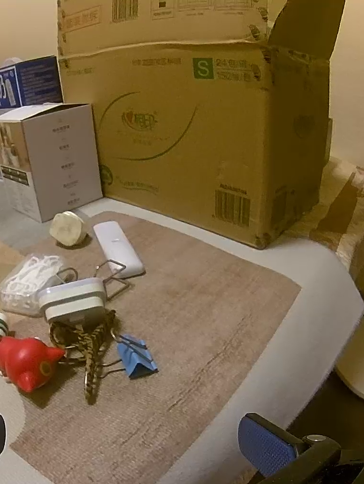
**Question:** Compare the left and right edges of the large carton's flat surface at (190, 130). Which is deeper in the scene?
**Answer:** the left edge

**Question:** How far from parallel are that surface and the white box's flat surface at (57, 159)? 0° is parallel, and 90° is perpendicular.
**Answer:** 86°

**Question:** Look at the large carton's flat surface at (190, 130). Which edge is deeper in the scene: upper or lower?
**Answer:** the lower edge

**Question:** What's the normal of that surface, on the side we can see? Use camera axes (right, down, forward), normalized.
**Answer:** x=-0.62, y=0.39, z=-0.69

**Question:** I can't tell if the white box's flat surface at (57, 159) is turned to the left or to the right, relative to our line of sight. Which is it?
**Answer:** to the right

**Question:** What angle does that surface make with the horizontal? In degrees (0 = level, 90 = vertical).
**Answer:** 89°

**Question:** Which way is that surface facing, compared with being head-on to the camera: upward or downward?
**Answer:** downward

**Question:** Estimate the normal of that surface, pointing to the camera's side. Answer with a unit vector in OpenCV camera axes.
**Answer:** x=0.75, y=0.33, z=-0.58

